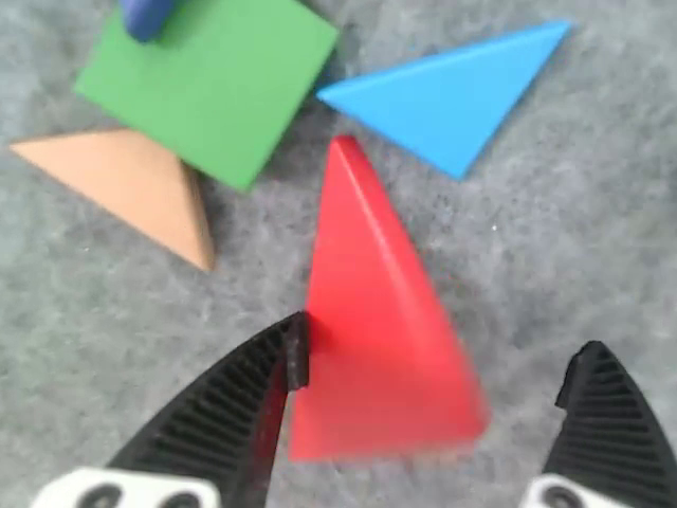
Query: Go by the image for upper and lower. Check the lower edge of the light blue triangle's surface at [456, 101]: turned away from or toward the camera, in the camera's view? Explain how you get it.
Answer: Normal (right, down, forward): [-0.04, 0.44, -0.90]
Result: away from the camera
